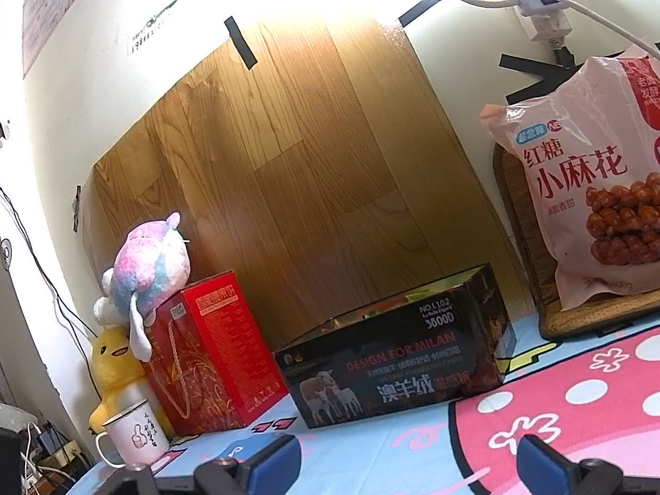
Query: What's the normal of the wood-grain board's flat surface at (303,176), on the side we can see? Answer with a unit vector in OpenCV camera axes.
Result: (-0.45, 0.15, -0.88)
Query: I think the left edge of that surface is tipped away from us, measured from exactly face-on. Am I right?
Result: yes
